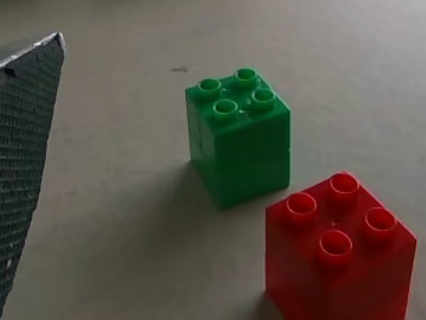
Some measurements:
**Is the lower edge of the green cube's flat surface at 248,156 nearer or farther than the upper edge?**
farther

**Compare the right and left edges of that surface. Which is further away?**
the right edge

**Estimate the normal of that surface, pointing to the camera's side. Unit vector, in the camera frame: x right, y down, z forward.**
(0.39, 0.56, -0.73)

